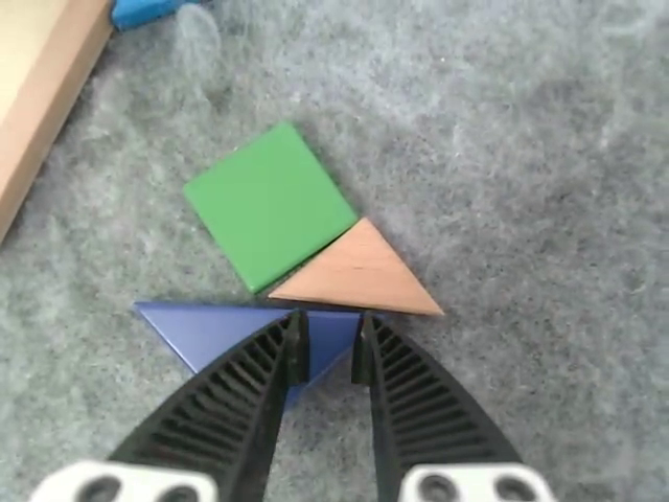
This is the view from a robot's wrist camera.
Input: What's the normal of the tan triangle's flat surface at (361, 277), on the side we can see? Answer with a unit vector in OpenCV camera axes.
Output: [0.01, -0.07, -1.00]
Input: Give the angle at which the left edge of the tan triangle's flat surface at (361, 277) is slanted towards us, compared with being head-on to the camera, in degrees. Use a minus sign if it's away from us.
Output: 4
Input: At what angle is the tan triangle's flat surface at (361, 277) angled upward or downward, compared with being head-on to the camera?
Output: Up by 1 degree.
